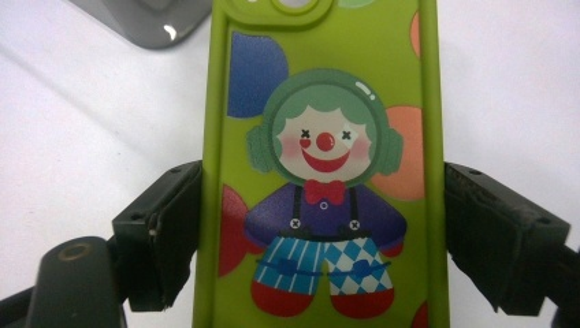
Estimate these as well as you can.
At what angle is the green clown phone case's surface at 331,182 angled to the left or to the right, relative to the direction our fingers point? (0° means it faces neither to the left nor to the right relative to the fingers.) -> Left by 4 degrees
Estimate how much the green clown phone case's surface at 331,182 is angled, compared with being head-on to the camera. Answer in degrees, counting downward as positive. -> -3
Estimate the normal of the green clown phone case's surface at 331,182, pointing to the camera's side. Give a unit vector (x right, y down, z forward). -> x=-0.05, y=-0.11, z=-0.99
